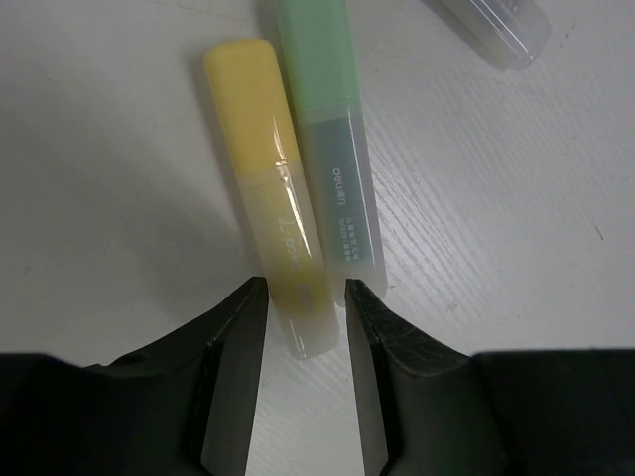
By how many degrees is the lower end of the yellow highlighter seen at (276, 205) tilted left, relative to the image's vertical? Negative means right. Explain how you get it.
Ends: lower (312, 356); upper (238, 40)
Result: -13
